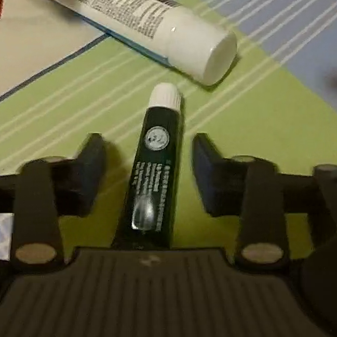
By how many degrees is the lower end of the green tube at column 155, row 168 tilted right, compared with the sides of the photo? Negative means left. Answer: -9
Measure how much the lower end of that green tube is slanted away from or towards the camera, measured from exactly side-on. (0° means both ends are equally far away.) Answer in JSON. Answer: {"direction": "towards", "degrees": 22}
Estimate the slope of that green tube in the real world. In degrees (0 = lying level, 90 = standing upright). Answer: 2 degrees.
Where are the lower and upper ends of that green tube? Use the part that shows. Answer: column 142, row 253 and column 168, row 83
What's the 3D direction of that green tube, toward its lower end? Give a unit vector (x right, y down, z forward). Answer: x=-0.12, y=0.93, z=-0.36
